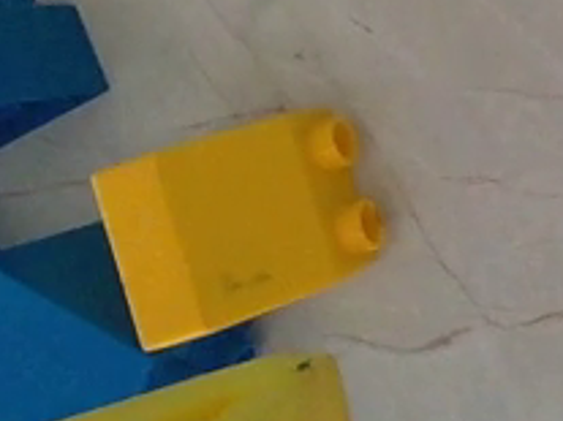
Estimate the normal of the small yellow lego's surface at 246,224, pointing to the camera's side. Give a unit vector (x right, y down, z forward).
[0.20, -0.07, -0.98]
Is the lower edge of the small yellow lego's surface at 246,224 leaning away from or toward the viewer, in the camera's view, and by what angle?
3 degrees toward the viewer
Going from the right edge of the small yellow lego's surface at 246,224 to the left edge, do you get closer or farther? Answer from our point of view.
Closer
